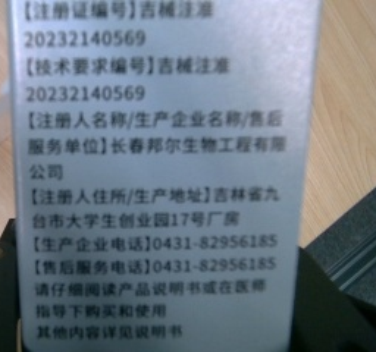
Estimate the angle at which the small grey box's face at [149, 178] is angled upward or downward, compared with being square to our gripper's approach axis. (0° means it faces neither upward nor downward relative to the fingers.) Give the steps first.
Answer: Normal (right, down, forward): (0.28, 0.17, -0.95)
Fingers: (-0.29, -0.31, 0.91)
Result: 8° up
